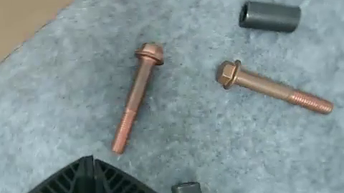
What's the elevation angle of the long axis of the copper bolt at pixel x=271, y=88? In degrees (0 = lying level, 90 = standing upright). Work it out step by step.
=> Ends: right x=332, y=109; left x=218, y=69
Axis, left to right (right, down, forward): (0.93, 0.34, 0.15)
Up: (0.12, -0.20, -0.97)
Result: 6 degrees
